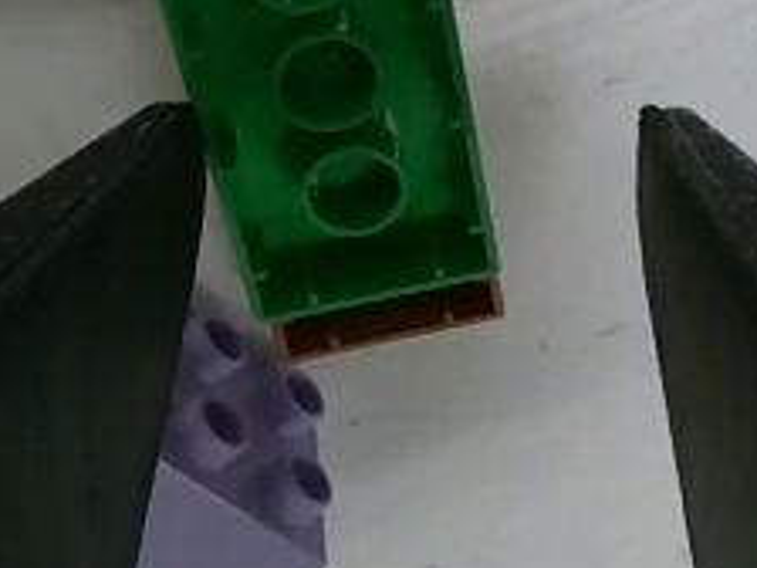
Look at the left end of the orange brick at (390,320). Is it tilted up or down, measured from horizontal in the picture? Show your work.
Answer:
Ends: left (276,345); right (502,296)
Result: down
